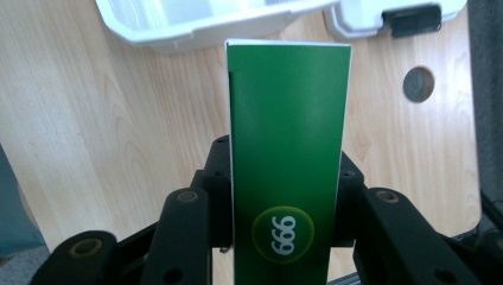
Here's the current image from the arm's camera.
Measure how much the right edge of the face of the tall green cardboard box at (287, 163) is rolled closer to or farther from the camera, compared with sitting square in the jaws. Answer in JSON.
{"direction": "farther", "degrees": 1}
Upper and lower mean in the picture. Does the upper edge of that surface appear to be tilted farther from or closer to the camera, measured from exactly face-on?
closer
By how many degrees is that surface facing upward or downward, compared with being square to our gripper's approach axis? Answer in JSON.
{"direction": "up", "degrees": 1}
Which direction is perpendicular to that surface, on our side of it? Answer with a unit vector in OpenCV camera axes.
x=0.02, y=0.29, z=-0.96
